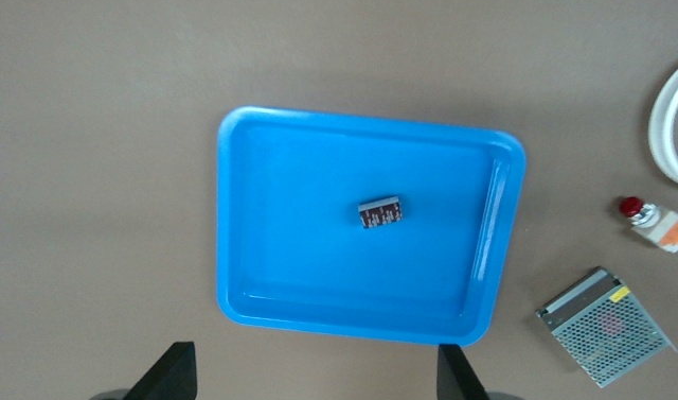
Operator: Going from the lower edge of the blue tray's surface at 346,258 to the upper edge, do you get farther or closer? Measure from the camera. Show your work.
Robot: Normal (right, down, forward): (-0.03, 0.25, -0.97)
Result: Closer
